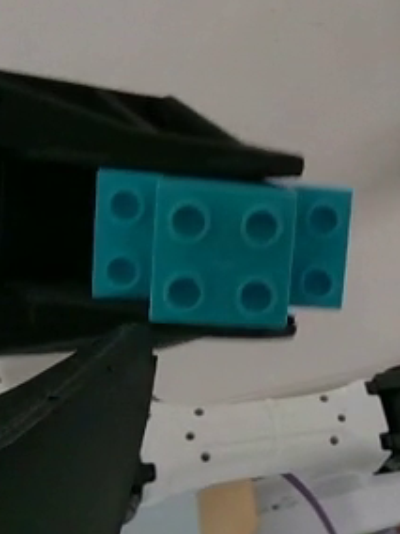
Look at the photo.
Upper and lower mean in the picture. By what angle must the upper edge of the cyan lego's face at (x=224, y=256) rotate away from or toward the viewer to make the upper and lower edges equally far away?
turn it away from the viewer by 12 degrees
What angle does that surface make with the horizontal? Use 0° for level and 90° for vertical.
85 degrees
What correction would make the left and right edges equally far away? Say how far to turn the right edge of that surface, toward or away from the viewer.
turn it away from the viewer by 5 degrees
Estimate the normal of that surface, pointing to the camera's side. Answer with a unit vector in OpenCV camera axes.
x=-0.11, y=0.22, z=-0.97
